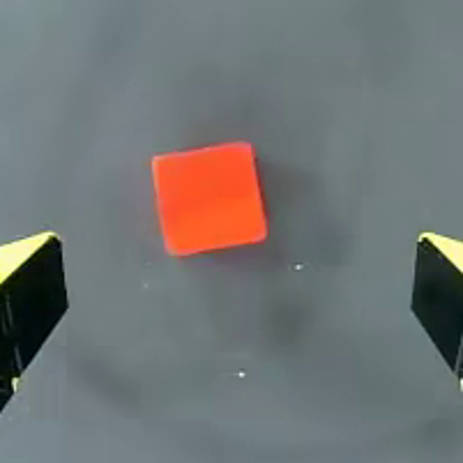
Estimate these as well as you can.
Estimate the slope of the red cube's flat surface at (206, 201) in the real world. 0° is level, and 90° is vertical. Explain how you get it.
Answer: Normal (right, down, forward): [0.03, 0.05, -1.00]
Up: [0.03, 0.05, -1.00]
Result: 0 degrees.
